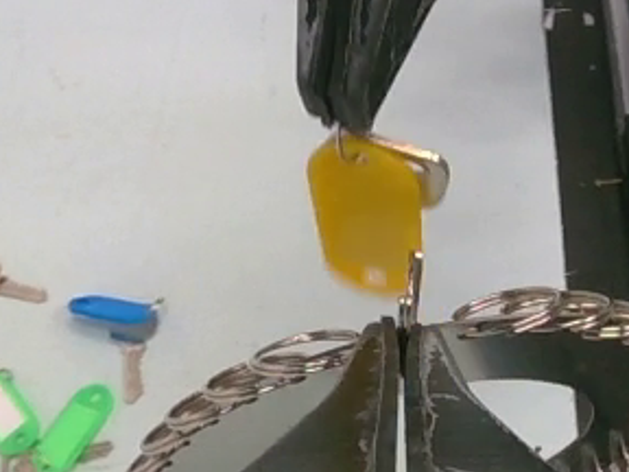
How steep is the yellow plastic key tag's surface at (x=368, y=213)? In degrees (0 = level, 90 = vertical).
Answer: 79°
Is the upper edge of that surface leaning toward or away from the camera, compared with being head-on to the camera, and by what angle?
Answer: Toward by 47°
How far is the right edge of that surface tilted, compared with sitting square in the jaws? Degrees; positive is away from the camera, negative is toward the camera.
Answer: -7
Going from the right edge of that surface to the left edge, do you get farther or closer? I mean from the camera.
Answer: Farther
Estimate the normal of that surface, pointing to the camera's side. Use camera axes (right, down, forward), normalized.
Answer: [-0.20, 0.74, -0.65]
